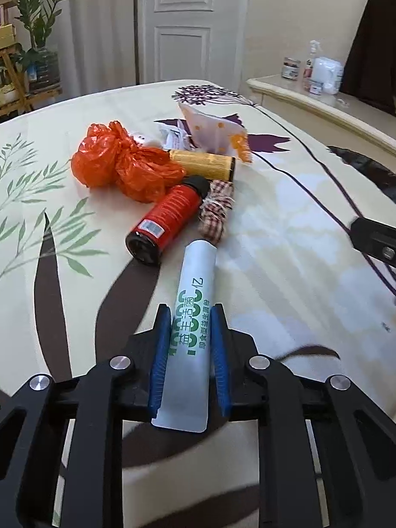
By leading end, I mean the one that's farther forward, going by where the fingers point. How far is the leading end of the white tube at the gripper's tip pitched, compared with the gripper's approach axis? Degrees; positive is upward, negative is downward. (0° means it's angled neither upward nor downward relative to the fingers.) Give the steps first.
Ends: upper (199, 240); lower (182, 431)
Axis, lower to upper (right, down, forward): (0.07, -0.83, 0.55)
Fingers: (-0.04, -0.32, 0.95)
Result: 38
